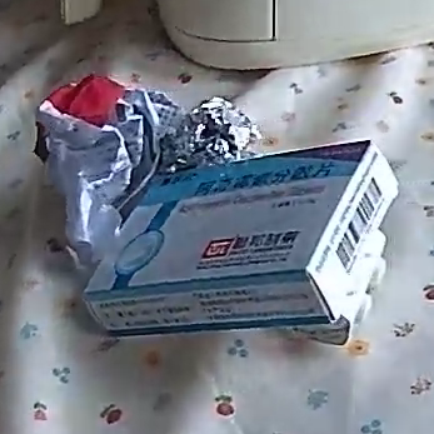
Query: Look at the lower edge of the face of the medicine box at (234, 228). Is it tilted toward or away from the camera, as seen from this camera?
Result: Toward.
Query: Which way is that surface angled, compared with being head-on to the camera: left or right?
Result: Left.
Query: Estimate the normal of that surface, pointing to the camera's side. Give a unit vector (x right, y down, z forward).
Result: (-0.44, -0.76, -0.47)
